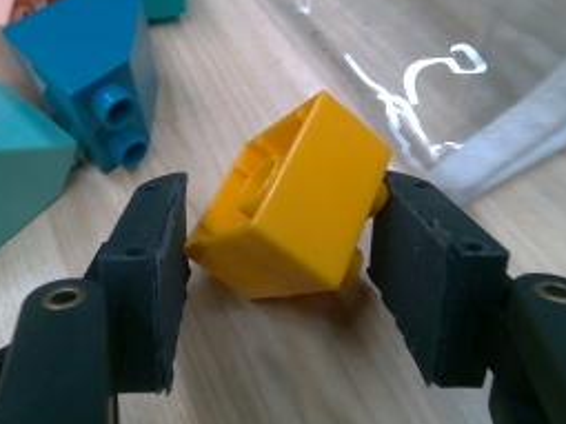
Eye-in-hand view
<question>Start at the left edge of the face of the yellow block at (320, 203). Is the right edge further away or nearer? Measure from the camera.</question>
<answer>further away</answer>
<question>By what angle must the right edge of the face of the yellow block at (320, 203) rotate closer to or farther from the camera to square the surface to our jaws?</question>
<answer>turn it closer to the camera by 24°</answer>
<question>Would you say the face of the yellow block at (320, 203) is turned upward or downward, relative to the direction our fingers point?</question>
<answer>up</answer>
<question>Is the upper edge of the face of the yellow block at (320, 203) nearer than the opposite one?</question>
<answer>no</answer>
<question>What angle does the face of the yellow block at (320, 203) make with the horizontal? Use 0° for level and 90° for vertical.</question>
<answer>29°</answer>
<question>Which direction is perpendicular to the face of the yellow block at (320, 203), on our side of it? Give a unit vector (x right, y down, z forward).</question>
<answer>[0.49, -0.19, -0.85]</answer>
